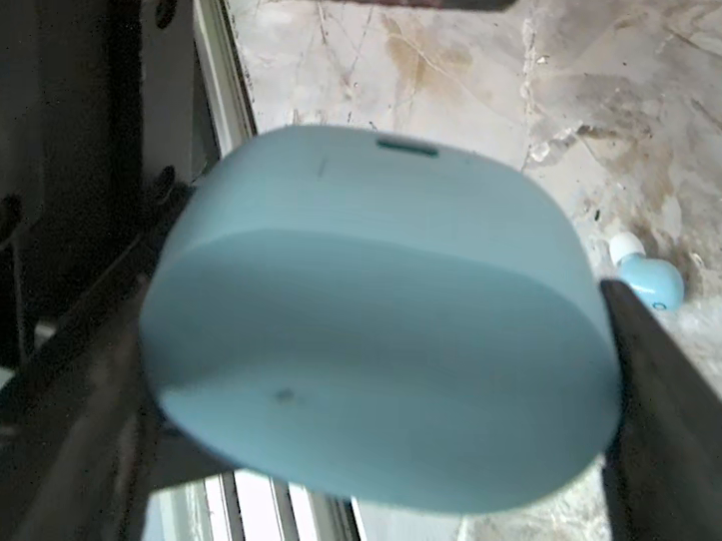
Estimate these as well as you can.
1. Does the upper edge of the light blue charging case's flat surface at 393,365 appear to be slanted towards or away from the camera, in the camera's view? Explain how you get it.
Normal (right, down, forward): x=-0.10, y=0.66, z=-0.74
Result: Towards.
